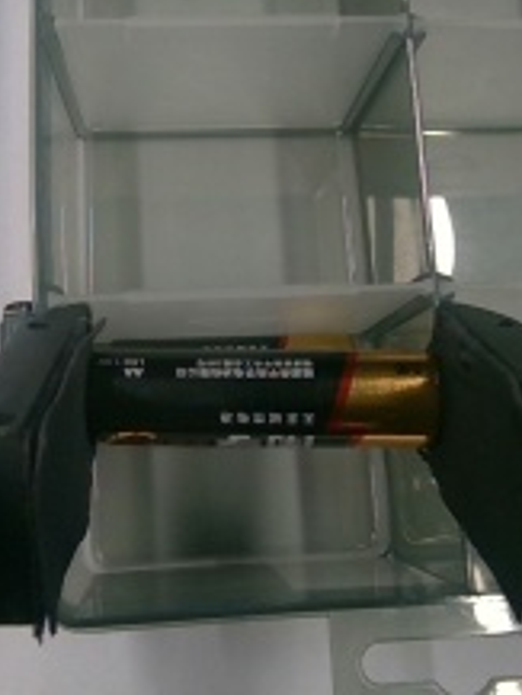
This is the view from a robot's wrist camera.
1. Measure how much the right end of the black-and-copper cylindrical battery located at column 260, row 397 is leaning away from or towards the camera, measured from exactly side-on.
away from the camera by 5 degrees
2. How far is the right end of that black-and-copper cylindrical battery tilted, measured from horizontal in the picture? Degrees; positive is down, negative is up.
2
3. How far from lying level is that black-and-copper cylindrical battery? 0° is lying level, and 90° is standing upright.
3 degrees
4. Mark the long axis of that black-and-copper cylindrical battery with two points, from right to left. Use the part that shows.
column 437, row 402 and column 89, row 392
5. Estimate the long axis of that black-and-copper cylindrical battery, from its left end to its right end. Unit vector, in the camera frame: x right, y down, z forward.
x=1.00, y=0.03, z=0.08
